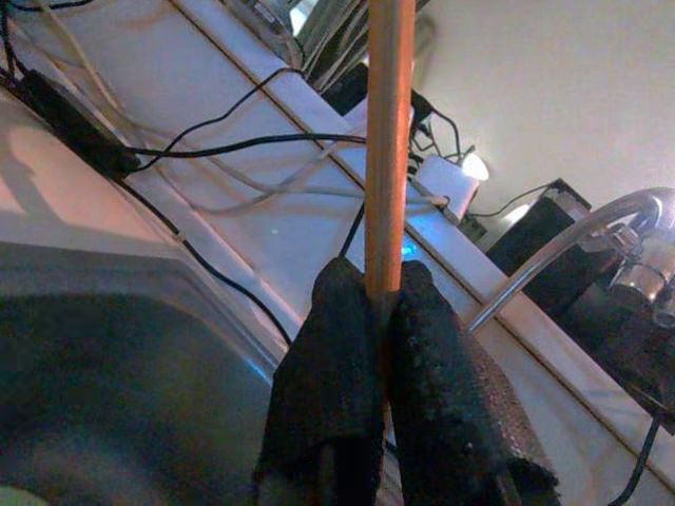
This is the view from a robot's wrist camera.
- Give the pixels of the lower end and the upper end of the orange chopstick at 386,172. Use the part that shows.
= 381,325 and 393,0
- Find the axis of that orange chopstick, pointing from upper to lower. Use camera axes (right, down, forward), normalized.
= [-0.02, 0.98, 0.18]
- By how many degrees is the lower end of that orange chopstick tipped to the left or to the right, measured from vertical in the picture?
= left by 2°
